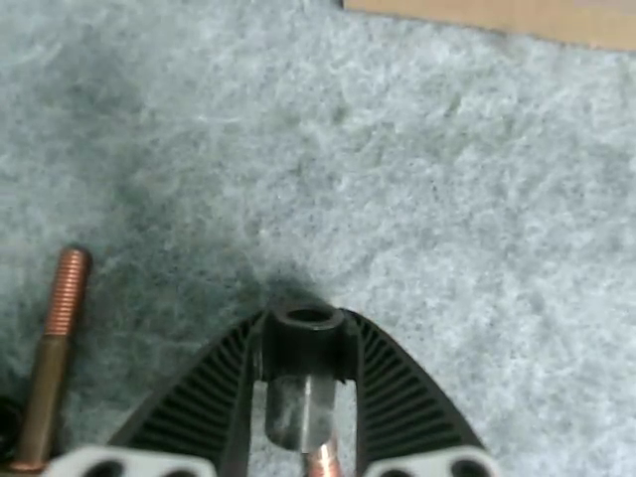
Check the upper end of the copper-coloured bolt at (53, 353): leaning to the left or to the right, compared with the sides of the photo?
right
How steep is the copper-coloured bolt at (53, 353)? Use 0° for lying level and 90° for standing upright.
4°
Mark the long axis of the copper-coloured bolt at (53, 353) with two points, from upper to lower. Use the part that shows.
(77, 248) and (29, 471)
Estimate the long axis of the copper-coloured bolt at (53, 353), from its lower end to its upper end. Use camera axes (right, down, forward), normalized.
x=0.11, y=-0.97, z=0.21
